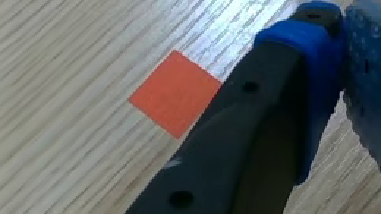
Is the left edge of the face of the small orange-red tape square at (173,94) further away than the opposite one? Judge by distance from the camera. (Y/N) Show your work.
Normal (right, down, forward): (-0.24, -0.29, -0.93)
Result: Y

